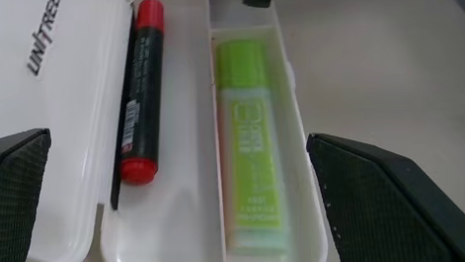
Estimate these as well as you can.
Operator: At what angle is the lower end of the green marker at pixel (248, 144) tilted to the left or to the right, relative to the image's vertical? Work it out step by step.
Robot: Ends: lower (257, 254); upper (239, 39)
Result: Right by 5 degrees.
